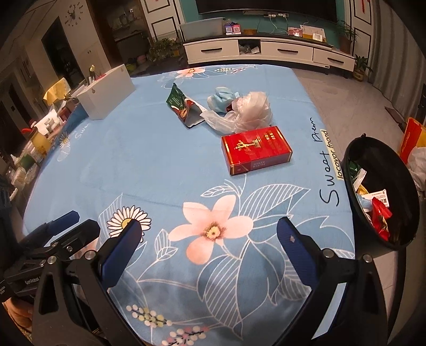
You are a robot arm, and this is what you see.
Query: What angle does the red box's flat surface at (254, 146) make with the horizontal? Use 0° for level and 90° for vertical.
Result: 1°.
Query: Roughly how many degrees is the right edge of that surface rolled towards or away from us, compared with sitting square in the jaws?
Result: Towards us by 9°.
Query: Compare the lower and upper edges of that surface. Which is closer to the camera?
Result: The lower edge.
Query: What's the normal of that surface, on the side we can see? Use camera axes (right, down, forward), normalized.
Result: x=-0.15, y=-0.56, z=-0.82
